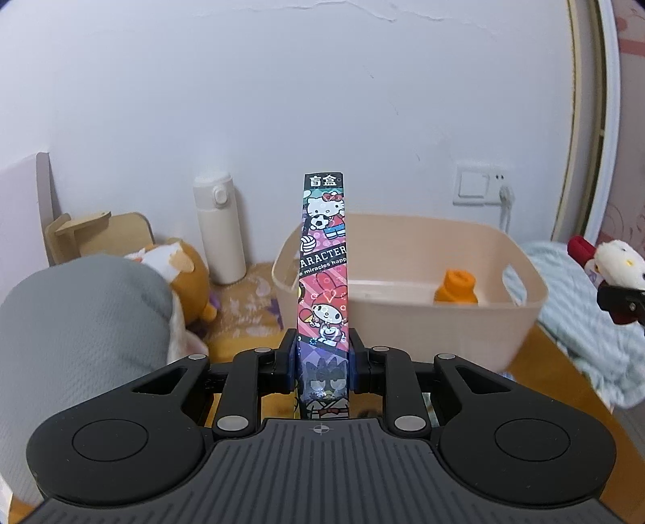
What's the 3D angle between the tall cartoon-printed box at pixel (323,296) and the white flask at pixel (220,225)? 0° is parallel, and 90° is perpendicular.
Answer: 60 deg.
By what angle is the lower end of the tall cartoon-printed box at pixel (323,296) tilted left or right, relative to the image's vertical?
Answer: Right by 1 deg.
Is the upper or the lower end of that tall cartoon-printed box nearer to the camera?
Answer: Lower.
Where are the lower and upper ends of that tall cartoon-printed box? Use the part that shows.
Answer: (324,419) and (322,172)
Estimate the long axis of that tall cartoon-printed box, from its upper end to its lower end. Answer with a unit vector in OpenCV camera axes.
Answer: (0.01, 0.88, -0.47)
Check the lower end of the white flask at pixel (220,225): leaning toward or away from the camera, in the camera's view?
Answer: Away.
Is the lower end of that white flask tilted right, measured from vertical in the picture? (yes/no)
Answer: Yes.
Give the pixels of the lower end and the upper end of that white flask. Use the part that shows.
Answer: (232,284) and (211,166)
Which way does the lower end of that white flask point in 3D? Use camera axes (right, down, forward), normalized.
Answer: (0.02, 0.85, 0.53)
